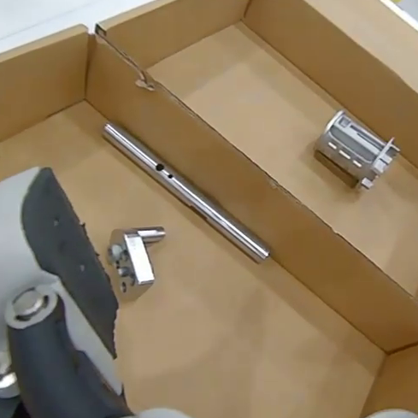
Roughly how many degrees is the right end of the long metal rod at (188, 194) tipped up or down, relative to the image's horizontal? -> down by 40 degrees
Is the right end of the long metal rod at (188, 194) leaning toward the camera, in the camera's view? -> yes
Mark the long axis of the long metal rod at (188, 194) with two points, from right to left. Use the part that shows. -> (267, 259) and (104, 125)
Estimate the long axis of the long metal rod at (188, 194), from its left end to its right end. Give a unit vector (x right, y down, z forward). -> (0.76, 0.64, -0.10)
